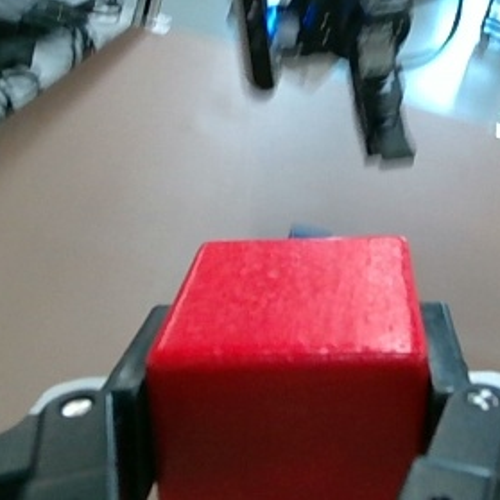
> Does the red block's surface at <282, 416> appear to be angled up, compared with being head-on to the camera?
nope
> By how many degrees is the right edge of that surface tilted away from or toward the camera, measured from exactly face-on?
toward the camera by 6 deg
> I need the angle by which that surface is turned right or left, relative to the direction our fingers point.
0 deg
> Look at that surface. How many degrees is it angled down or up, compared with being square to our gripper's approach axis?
down by 6 deg
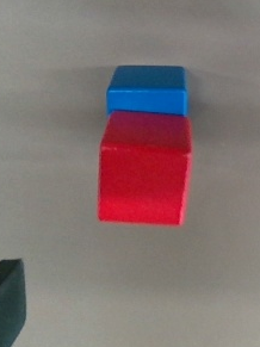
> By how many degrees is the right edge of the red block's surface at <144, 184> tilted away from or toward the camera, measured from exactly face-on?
toward the camera by 3 deg
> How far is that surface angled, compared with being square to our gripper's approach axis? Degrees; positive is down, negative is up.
14
